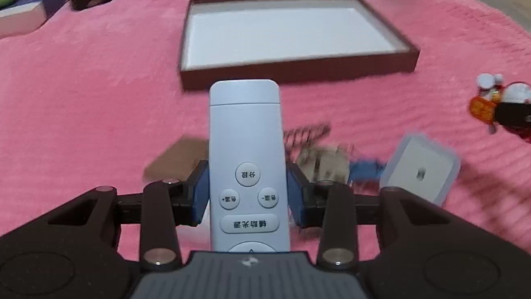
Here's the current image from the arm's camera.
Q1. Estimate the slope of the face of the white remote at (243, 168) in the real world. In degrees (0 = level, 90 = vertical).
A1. 23°.

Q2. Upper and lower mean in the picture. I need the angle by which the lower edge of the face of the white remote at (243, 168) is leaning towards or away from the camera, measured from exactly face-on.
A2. Towards the camera by 17°.

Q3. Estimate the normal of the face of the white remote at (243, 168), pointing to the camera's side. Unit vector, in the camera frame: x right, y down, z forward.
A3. x=0.04, y=-0.35, z=-0.94

